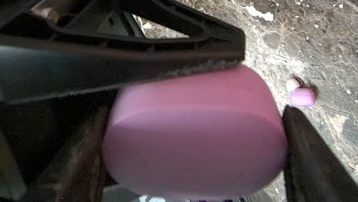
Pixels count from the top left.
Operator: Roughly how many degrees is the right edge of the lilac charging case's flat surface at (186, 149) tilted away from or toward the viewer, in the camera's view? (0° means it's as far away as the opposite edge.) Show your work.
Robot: Normal (right, down, forward): x=-0.05, y=0.61, z=-0.79
Result: 2° toward the viewer
